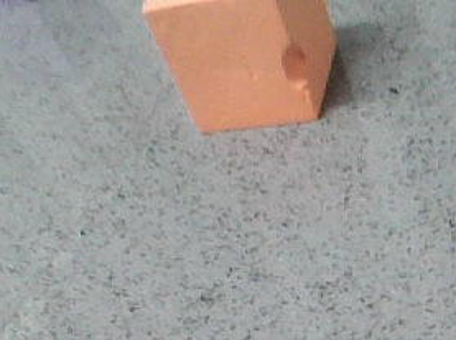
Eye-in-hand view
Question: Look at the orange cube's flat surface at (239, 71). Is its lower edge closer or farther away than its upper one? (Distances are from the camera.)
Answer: farther away

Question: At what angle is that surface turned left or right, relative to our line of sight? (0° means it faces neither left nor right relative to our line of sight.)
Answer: 16° left

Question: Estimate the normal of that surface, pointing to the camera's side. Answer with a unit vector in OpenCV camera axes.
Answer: [-0.23, 0.66, -0.72]

